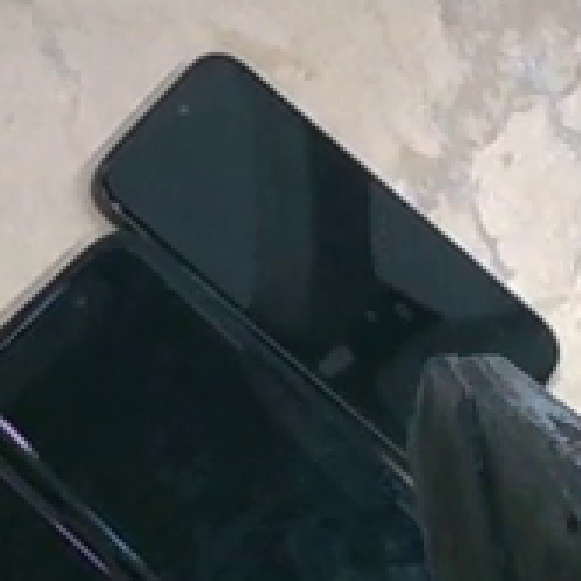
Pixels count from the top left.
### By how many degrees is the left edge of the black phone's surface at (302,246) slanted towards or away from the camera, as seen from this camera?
25 degrees towards.

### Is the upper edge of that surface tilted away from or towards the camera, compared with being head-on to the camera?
Away.

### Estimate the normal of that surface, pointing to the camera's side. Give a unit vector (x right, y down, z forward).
x=0.38, y=-0.39, z=-0.84

